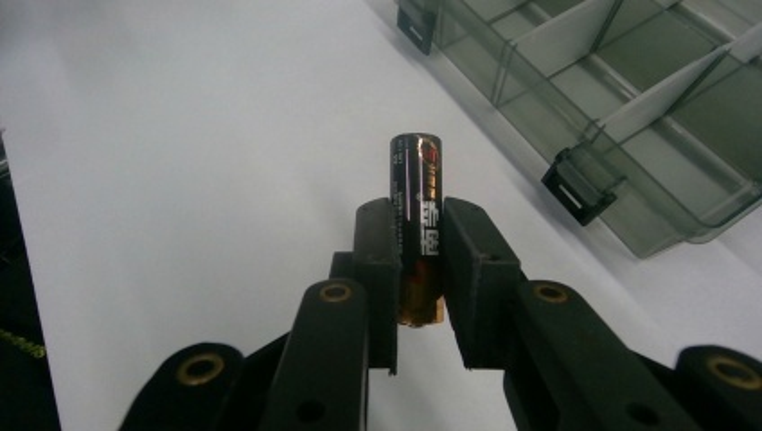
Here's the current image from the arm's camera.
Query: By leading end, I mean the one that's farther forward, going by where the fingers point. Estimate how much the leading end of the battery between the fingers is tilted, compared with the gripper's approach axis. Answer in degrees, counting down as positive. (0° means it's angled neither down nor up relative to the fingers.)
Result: -70
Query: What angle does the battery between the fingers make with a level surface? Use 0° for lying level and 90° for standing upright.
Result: 21 degrees.
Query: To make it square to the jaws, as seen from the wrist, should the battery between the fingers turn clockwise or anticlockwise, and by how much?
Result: Turn it clockwise by 3 degrees.
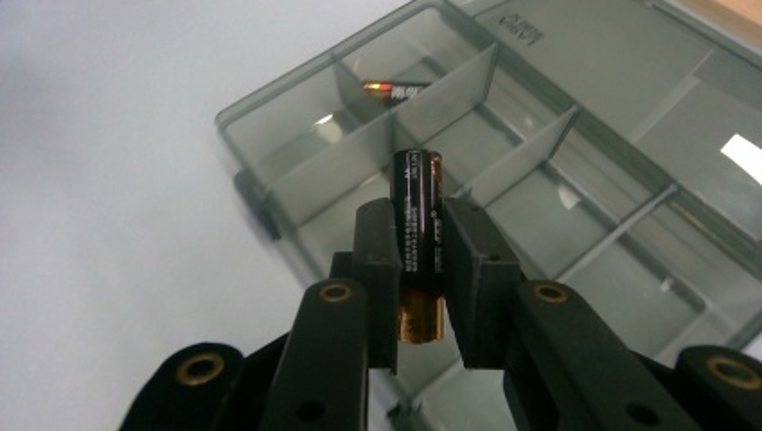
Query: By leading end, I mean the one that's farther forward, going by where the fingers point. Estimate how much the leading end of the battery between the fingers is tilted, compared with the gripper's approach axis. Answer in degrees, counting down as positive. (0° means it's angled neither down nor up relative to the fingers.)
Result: -61
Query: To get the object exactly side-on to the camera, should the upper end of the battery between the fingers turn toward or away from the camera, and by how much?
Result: Turn it toward the camera by 7 degrees.
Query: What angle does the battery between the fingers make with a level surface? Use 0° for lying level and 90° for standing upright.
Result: 13 degrees.
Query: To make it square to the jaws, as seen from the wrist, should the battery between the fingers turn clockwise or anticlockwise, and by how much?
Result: Turn it anticlockwise by 1 degree.
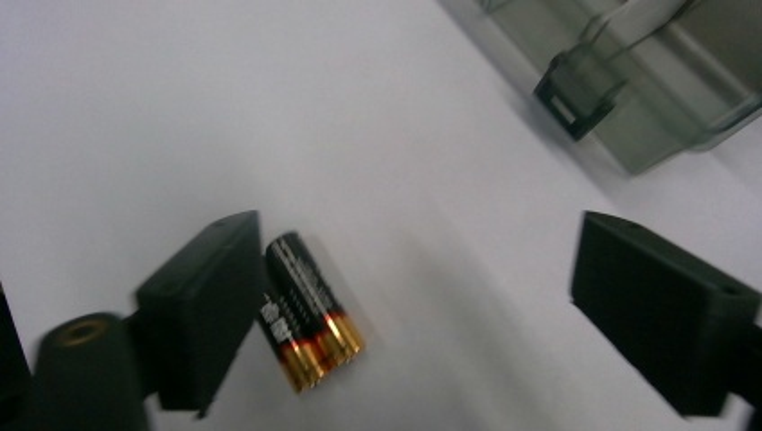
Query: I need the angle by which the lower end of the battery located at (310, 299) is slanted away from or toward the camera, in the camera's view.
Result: Toward the camera by 7 degrees.
